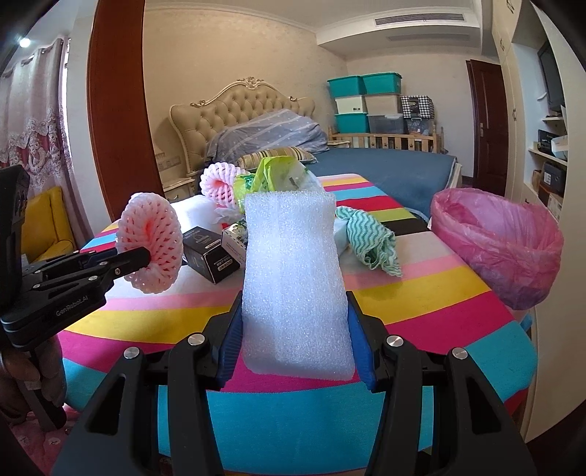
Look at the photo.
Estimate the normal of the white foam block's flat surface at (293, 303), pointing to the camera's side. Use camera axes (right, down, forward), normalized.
[-0.04, -0.51, -0.86]

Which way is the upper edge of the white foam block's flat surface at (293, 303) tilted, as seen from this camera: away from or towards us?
away

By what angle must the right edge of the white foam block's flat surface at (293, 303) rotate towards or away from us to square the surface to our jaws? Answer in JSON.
{"turn": "away", "degrees": 2}

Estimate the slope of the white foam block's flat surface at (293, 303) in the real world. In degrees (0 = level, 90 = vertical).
32°

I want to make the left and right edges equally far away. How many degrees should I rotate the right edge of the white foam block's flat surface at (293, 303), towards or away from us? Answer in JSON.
{"turn": "away", "degrees": 2}

